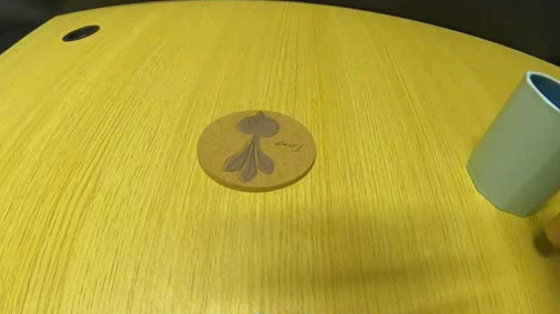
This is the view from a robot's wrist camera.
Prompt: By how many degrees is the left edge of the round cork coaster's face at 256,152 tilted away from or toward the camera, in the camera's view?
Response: 1 deg toward

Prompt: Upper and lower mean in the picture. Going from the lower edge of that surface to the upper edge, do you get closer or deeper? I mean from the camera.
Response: deeper

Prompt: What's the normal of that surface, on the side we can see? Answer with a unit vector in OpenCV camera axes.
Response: (0.07, -0.70, -0.71)

